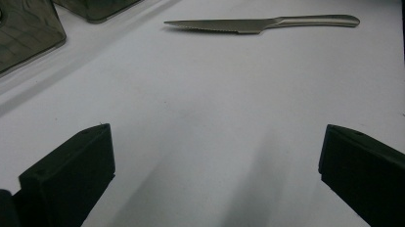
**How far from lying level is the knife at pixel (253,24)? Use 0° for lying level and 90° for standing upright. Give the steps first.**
Ends: left (165,28); right (360,19)
Axis, right to left (right, down, forward): x=-0.95, y=0.15, z=-0.28
Up: x=0.13, y=-0.59, z=-0.79
Result: 0 degrees

